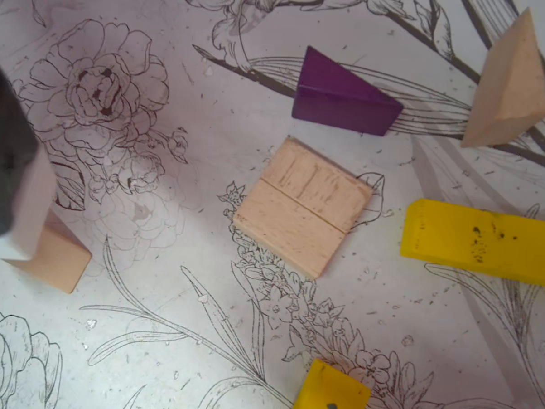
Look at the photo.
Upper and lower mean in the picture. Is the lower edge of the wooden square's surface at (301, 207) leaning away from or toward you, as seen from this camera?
Toward me.

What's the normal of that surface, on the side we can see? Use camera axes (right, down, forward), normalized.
x=0.06, y=-0.33, z=-0.94

